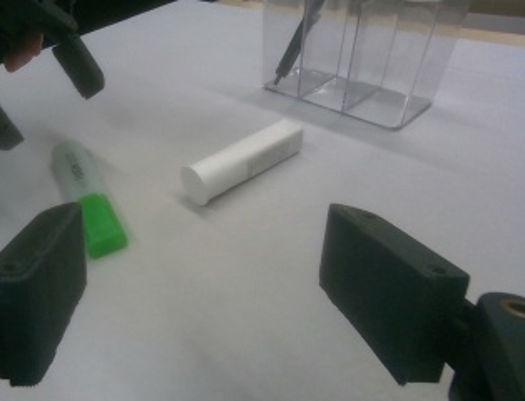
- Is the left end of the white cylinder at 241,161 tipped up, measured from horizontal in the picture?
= No.
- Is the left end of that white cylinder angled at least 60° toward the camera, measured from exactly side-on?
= No.
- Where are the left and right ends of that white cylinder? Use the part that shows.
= 184,191 and 302,129
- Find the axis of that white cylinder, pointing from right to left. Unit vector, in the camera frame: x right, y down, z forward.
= [-0.68, 0.43, -0.59]
